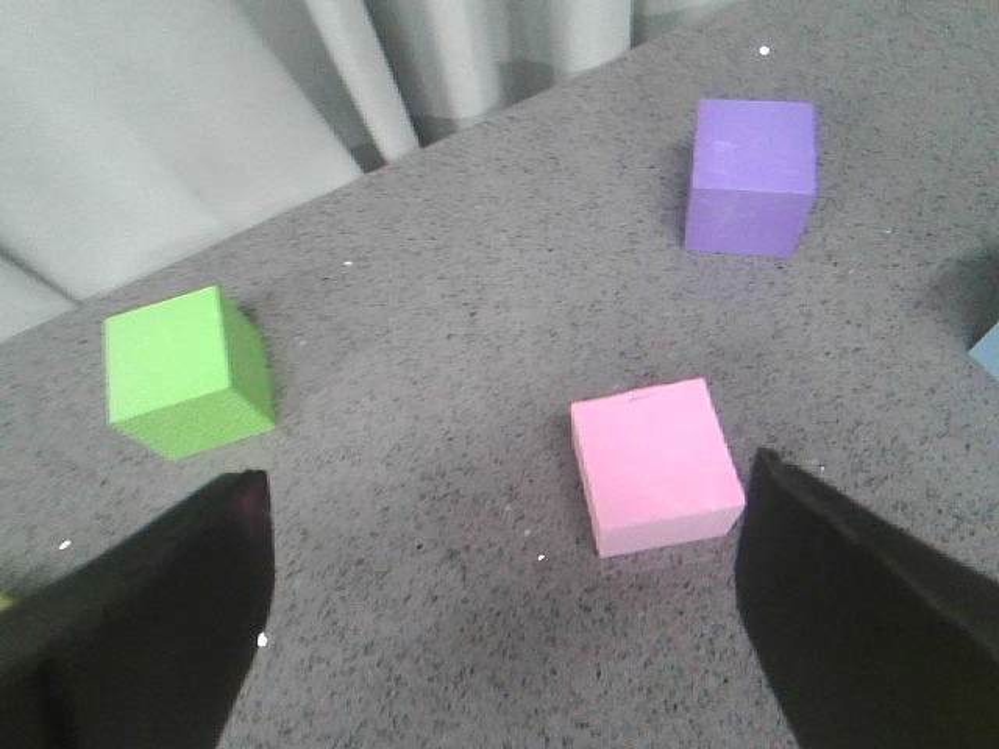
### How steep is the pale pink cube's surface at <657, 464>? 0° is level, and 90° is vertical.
0 deg

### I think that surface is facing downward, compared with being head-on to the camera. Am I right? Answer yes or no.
no

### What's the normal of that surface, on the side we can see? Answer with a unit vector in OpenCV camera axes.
[-0.12, -0.40, -0.91]

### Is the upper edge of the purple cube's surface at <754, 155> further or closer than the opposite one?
further

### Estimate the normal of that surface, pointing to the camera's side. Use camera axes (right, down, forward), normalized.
[-0.11, -0.39, -0.91]

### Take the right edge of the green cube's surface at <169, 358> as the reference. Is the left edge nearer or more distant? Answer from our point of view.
more distant

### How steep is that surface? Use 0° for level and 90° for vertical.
1 deg

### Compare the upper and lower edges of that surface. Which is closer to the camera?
lower

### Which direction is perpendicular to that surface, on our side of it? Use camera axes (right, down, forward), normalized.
[-0.10, -0.39, -0.91]

